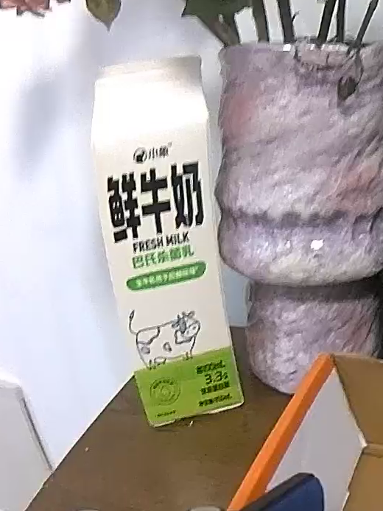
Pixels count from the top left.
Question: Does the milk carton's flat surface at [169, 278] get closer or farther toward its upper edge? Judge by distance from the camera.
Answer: closer

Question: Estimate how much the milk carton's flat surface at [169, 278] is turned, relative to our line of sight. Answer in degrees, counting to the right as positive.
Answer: 4

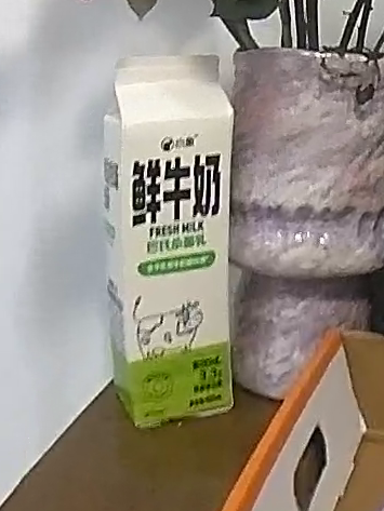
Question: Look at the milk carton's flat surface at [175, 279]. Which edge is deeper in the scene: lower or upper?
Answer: lower

